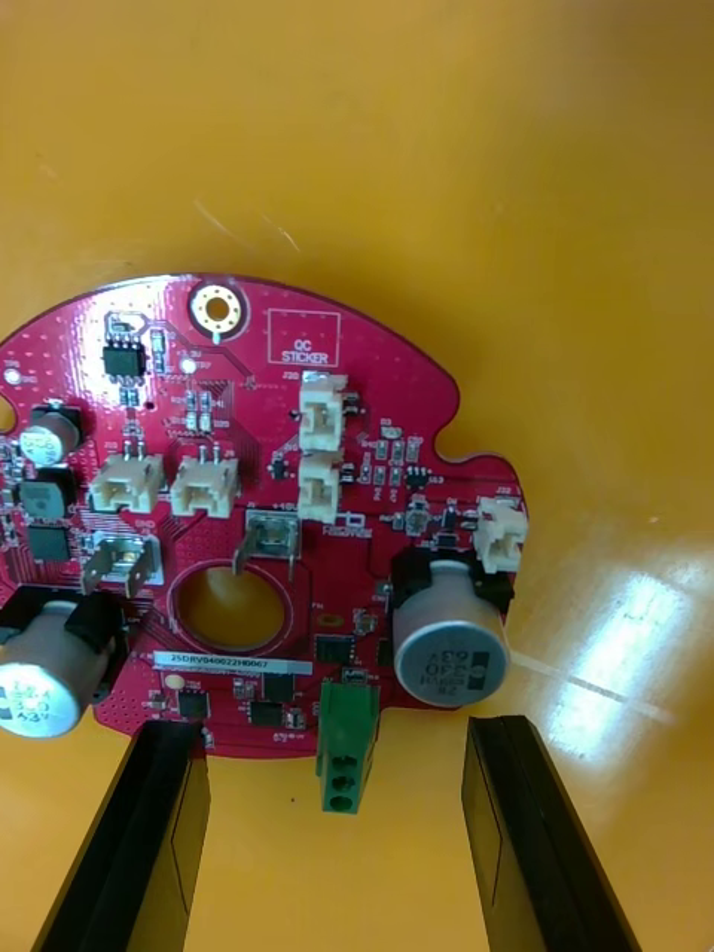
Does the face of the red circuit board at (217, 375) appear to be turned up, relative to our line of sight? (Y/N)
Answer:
N
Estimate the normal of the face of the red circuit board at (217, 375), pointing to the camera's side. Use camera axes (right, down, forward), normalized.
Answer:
(-0.01, 0.46, -0.89)
